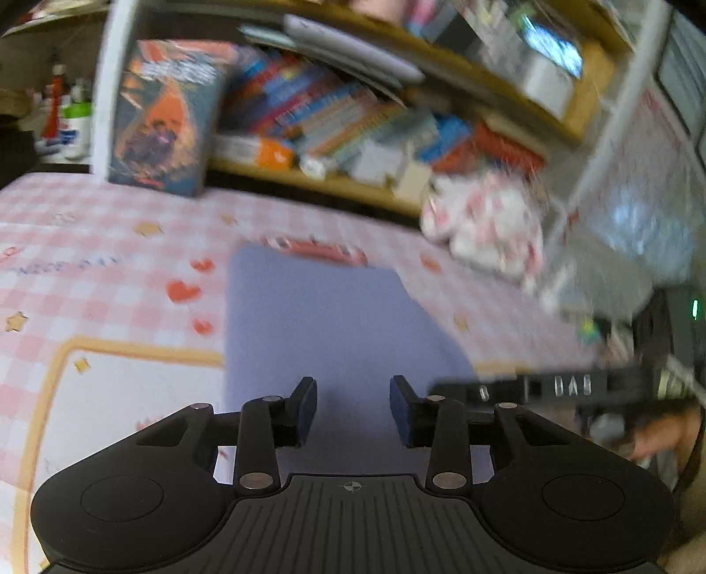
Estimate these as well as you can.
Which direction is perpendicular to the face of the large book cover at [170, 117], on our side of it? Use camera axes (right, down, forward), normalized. x=0.07, y=0.40, z=-0.91
